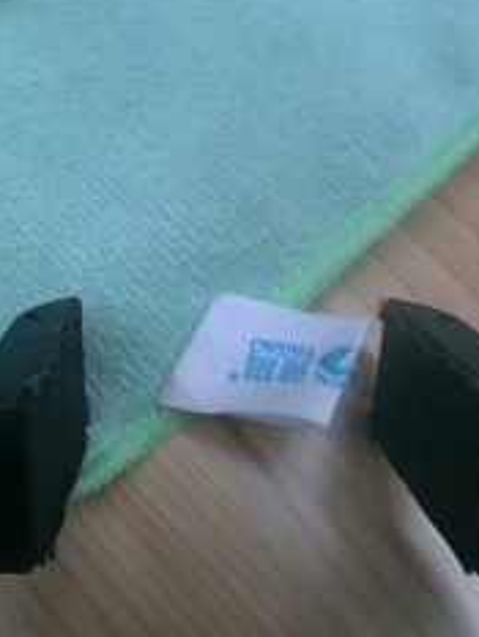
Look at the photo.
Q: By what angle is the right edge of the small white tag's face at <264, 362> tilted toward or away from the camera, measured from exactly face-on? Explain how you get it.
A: Normal (right, down, forward): [0.02, -0.25, -0.97]
Result: Away by 4 degrees.
